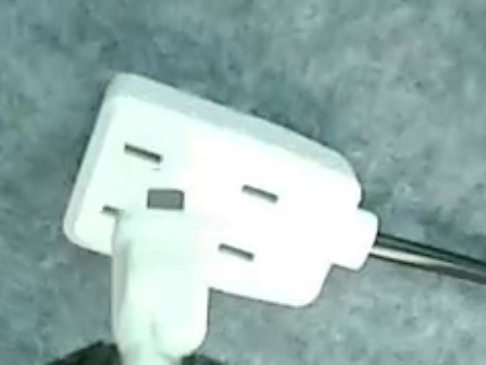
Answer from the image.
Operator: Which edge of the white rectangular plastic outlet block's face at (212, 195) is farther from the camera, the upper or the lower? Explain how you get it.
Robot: Normal (right, down, forward): x=0.04, y=0.31, z=-0.95
Result: The lower edge.
